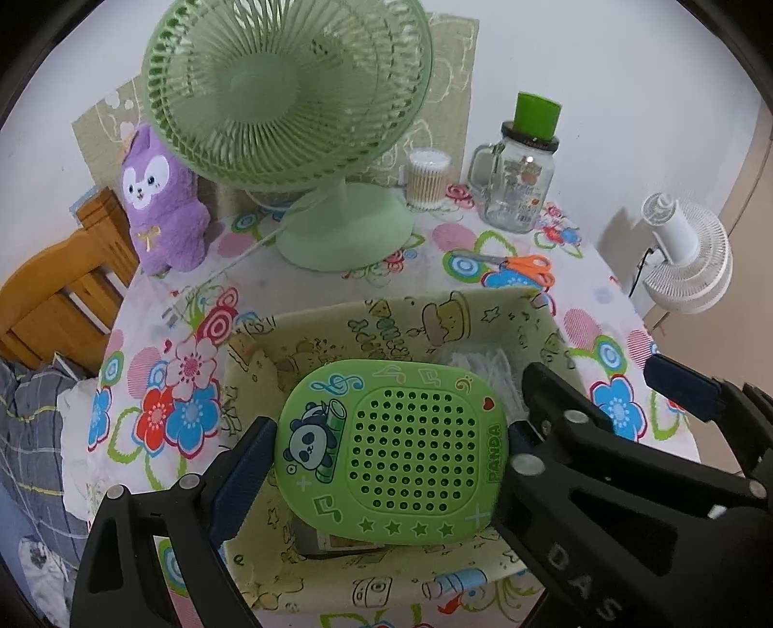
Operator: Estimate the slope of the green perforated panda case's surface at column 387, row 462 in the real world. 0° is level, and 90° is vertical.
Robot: 2°.
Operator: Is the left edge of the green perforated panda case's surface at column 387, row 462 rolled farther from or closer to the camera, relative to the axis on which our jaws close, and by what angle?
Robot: Farther by 1°.
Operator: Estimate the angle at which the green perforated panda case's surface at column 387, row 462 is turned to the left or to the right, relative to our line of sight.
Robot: Left by 1°.
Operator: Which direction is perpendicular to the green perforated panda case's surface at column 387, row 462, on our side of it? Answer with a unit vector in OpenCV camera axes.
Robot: [-0.02, -0.57, -0.82]
